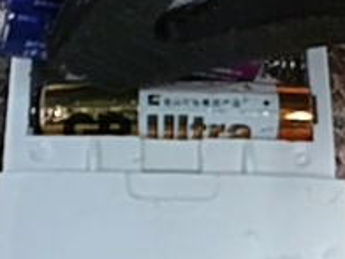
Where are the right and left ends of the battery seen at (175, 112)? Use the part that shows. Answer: (315, 113) and (35, 116)
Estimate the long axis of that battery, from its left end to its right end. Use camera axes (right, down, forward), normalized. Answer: (1.00, -0.01, 0.06)
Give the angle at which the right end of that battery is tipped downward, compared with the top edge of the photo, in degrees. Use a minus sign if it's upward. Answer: -1
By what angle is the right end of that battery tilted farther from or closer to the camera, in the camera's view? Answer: Farther from the camera by 4 deg
